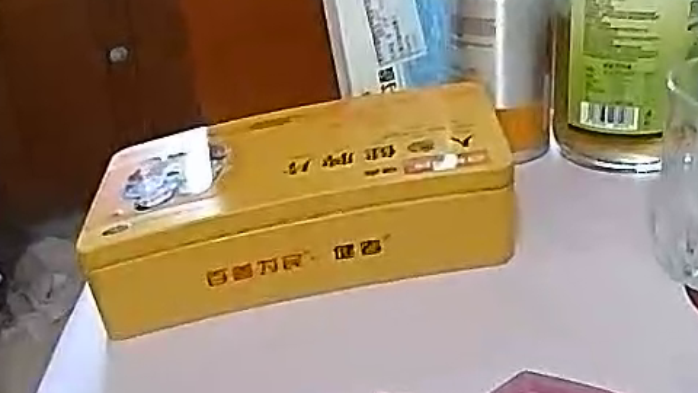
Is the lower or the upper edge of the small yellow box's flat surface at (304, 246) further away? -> Lower.
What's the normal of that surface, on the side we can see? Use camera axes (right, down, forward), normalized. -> [0.03, 0.34, -0.94]
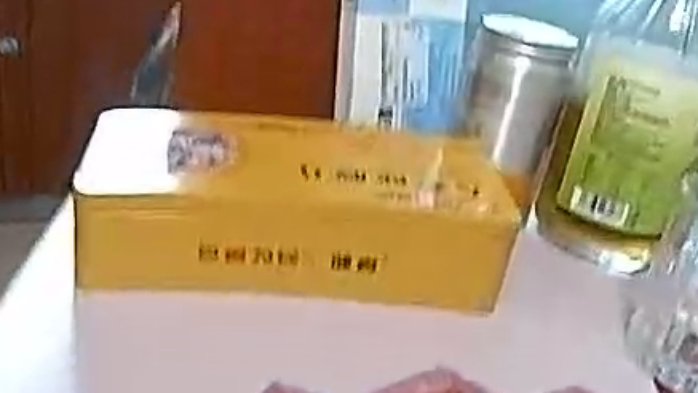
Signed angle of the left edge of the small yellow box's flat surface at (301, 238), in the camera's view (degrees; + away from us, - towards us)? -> -3
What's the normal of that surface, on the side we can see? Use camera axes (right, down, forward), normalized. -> [0.09, 0.29, -0.95]
